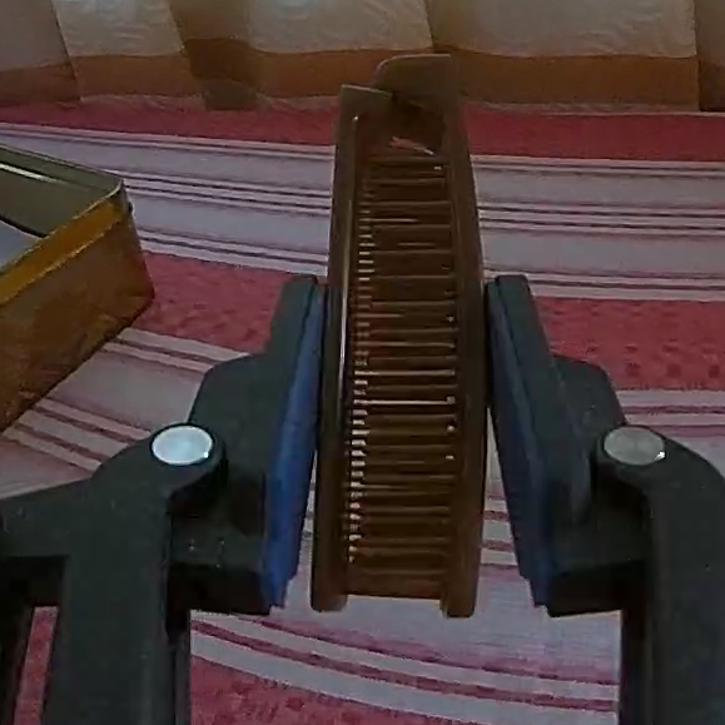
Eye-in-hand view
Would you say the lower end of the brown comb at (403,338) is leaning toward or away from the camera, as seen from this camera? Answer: Toward.
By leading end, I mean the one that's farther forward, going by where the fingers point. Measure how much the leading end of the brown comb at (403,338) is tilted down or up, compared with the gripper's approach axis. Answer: 37 degrees up.
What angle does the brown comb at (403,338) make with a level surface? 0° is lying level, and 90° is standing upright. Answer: 29 degrees.
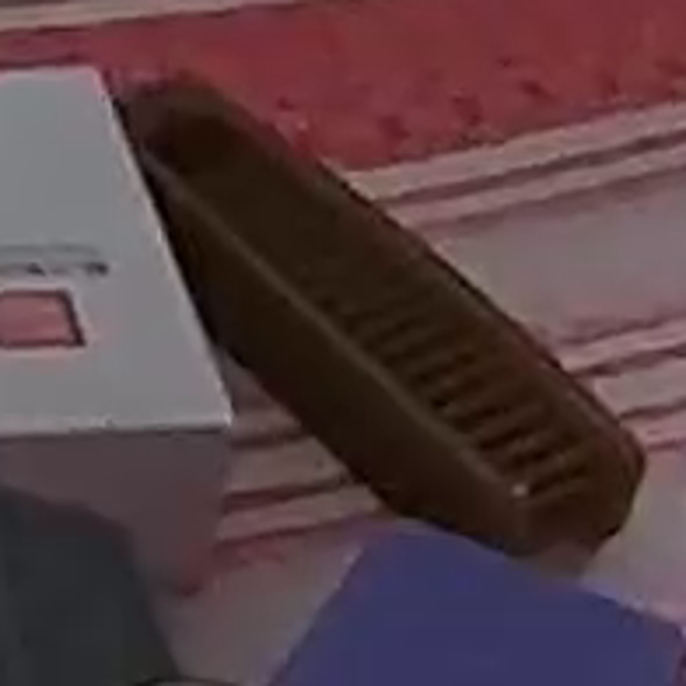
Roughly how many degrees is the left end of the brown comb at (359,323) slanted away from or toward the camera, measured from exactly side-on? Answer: 36 degrees away.
